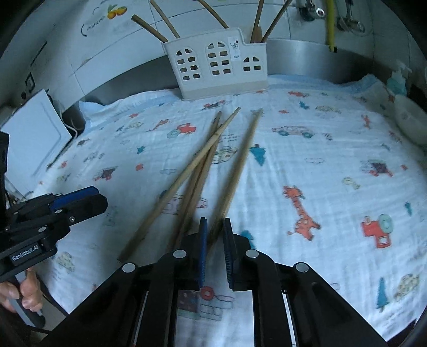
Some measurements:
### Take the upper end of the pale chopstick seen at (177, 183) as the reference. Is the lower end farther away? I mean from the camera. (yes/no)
no

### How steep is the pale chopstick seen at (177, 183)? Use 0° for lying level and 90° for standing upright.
2°

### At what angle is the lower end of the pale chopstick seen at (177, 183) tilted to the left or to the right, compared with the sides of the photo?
to the left by 38°

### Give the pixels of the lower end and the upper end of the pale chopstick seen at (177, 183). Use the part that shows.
(120, 262) and (240, 107)

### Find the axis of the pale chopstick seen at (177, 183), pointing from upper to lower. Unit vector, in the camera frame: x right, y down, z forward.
(-0.51, 0.72, -0.47)

